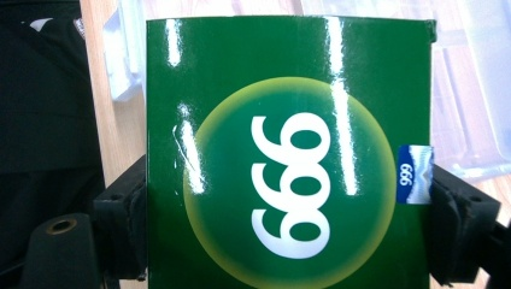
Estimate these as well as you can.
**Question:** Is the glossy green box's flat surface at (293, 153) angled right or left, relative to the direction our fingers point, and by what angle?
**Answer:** 0°.

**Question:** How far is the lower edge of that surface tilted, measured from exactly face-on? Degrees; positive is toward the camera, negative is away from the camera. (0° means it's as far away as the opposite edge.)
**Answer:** -4

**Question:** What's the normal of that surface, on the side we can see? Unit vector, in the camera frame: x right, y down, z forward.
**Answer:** x=0.01, y=0.04, z=-1.00

